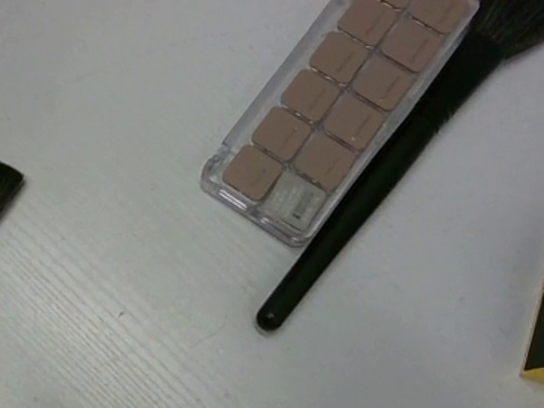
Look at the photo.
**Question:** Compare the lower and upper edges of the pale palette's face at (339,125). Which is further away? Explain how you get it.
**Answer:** Normal (right, down, forward): (0.23, -0.39, -0.89)
Result: Upper.

